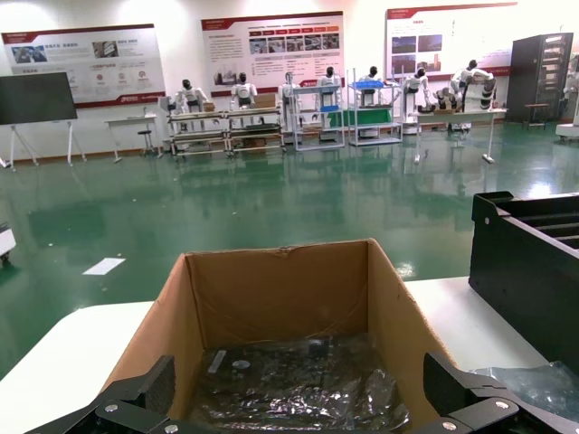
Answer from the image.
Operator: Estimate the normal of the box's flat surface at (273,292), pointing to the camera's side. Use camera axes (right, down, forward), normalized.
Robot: x=0.00, y=0.30, z=-0.95
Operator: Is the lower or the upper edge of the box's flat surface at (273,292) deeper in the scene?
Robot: The lower edge.
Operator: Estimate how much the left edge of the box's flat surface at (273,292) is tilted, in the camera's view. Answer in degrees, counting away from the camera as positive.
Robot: 2
